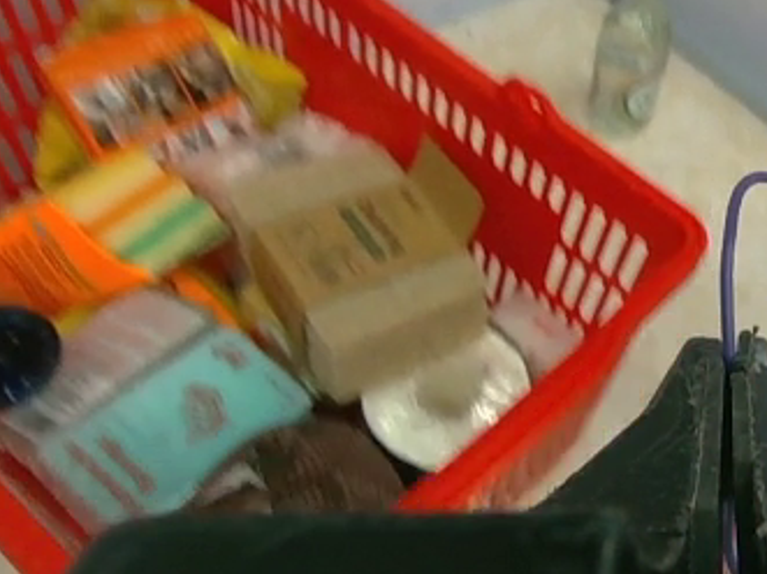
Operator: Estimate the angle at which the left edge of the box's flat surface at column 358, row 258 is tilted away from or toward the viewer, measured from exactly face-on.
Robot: 5° away from the viewer.
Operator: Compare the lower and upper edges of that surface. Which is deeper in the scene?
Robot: The upper edge.
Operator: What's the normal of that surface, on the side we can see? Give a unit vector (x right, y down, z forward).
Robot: [-0.05, -0.66, -0.75]
